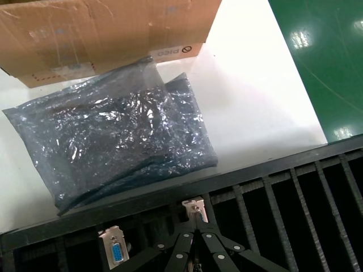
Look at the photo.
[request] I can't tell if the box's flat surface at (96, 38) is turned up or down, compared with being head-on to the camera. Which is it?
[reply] Down.
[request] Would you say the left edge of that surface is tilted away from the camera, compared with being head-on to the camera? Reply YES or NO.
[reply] NO
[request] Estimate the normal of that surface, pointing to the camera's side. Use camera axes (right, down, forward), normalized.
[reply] [0.29, 0.95, -0.15]
